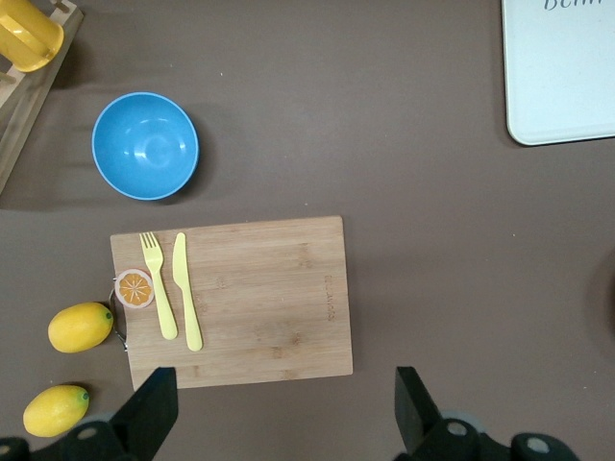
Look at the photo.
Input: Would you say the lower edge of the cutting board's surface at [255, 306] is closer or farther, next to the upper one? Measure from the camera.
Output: Farther
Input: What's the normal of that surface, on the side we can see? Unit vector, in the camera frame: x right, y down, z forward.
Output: x=0.00, y=0.11, z=-0.99
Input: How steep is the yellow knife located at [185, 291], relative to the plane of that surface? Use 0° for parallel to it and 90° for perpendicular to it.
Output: 0 degrees
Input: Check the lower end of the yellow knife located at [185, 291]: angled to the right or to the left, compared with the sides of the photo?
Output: Right
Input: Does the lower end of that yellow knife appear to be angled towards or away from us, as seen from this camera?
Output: Away
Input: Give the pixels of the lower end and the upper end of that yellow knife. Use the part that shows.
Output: [196, 350] and [175, 233]
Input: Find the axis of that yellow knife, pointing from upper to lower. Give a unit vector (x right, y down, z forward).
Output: x=0.14, y=0.98, z=0.11
